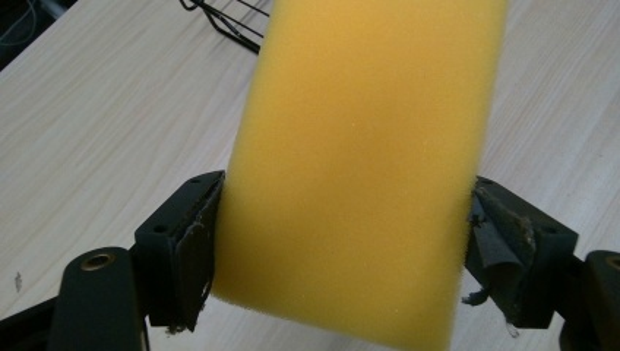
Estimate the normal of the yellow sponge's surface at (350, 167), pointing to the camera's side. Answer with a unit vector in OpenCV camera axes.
[-0.09, -0.06, -0.99]
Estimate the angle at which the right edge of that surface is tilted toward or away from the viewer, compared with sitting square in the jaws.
5 degrees toward
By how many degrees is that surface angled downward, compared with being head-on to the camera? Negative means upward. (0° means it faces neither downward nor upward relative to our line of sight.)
-5
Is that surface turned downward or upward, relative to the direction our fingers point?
Up
